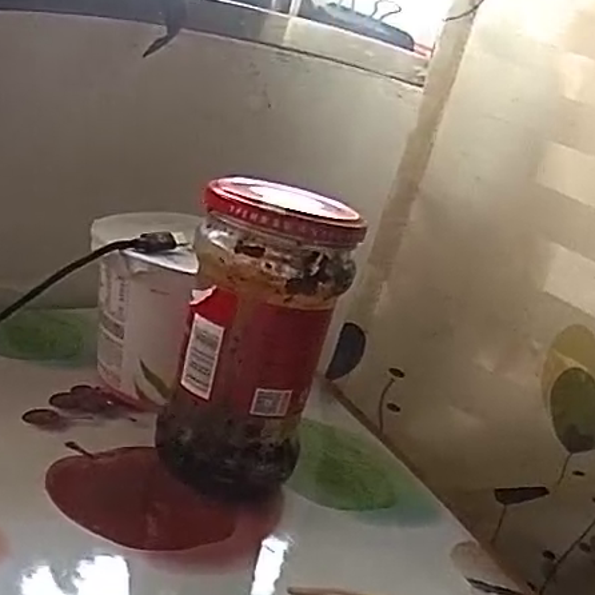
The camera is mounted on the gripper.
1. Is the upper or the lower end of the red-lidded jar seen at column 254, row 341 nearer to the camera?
Upper
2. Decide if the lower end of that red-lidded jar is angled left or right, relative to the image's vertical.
Left
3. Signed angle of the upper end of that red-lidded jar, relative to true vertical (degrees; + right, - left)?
-2
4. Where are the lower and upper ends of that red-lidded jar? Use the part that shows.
column 220, row 499 and column 287, row 184
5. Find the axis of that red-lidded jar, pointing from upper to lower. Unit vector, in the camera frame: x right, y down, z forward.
(-0.22, 0.94, 0.28)
